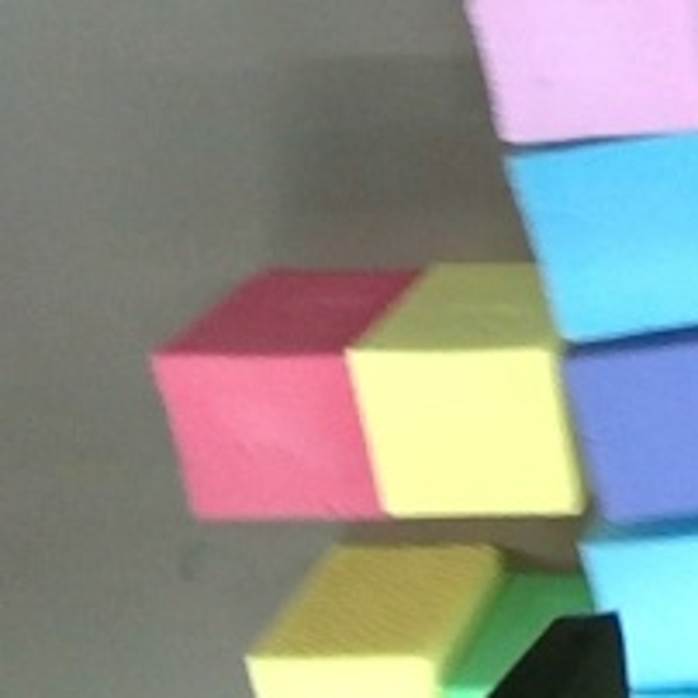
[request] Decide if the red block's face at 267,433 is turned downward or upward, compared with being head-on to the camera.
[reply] down
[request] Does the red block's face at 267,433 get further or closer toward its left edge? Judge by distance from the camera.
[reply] further
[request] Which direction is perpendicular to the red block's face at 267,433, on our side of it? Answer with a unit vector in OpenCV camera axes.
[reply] (-0.44, 0.46, -0.77)
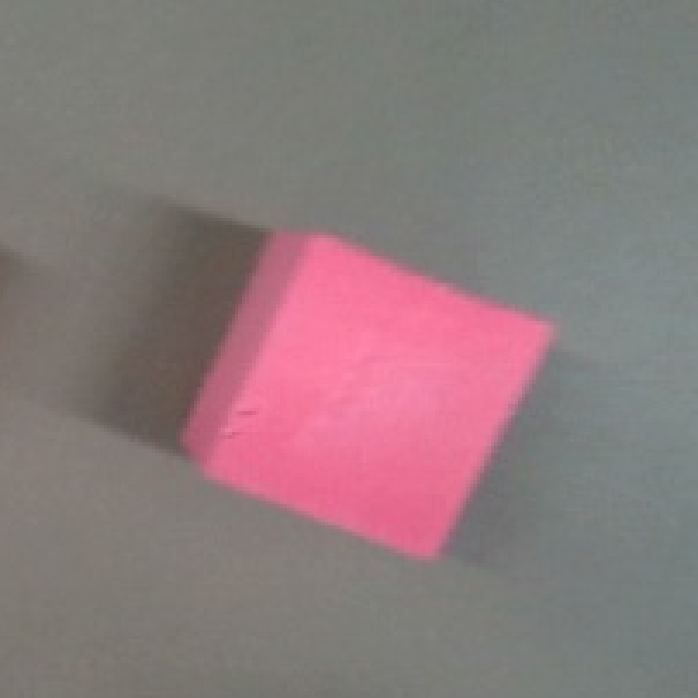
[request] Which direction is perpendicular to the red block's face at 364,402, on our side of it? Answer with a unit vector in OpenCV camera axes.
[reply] (0.20, 0.12, -0.97)
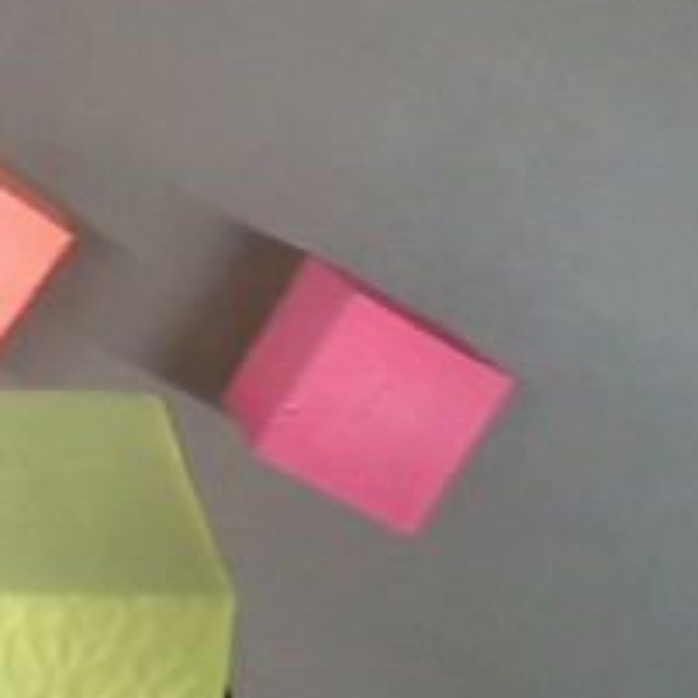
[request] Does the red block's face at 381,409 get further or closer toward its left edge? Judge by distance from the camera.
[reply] closer
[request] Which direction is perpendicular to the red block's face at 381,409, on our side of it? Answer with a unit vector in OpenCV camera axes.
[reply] (0.24, 0.28, -0.93)
